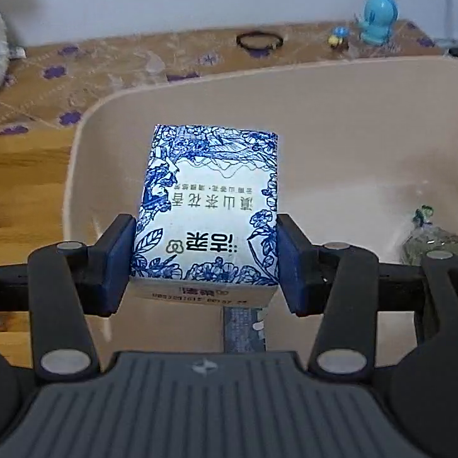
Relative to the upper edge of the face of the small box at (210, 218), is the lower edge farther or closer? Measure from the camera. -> closer
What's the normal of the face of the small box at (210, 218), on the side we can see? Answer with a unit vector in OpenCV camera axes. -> [0.06, -0.43, -0.90]
